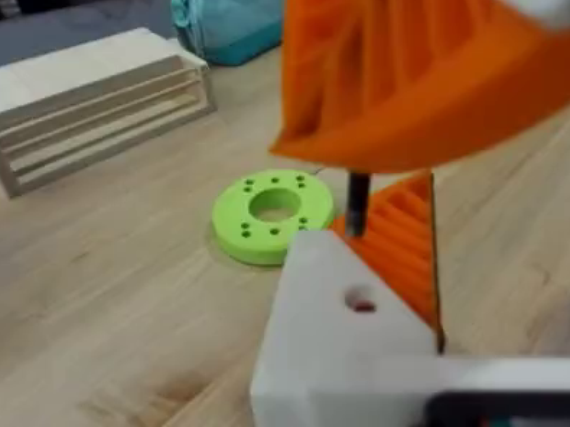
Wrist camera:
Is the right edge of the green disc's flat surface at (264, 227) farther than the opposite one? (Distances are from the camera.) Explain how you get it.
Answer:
Normal (right, down, forward): (-0.10, -0.73, -0.67)
Result: no
